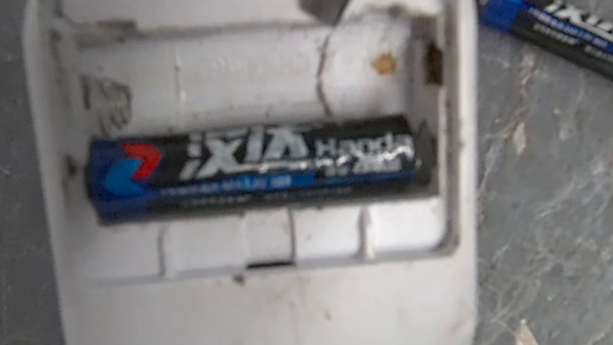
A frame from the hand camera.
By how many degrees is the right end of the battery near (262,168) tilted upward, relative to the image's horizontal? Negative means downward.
4
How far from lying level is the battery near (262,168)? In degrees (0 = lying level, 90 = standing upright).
18°.
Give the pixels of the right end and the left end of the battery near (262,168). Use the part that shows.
(434,155) and (86,182)
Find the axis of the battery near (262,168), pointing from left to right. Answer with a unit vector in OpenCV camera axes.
x=0.99, y=-0.07, z=0.13
